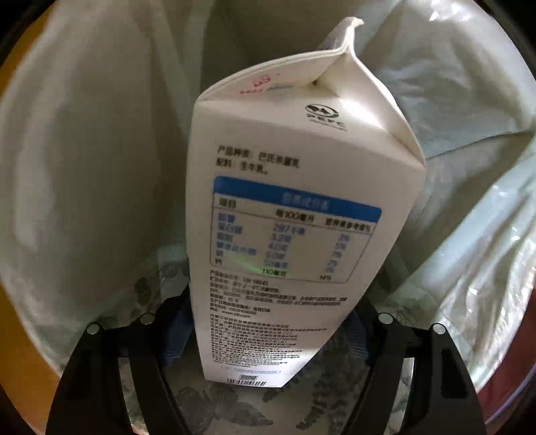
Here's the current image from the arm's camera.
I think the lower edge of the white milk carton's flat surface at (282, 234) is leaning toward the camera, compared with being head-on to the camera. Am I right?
No
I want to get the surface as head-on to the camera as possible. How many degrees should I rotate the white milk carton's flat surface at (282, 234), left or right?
Turn it left by 4°
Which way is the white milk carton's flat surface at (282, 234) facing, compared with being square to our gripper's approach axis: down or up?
Down
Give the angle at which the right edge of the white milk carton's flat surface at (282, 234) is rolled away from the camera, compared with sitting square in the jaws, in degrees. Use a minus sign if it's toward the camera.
-1
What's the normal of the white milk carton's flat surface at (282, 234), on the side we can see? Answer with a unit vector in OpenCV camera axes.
x=0.00, y=0.44, z=-0.90
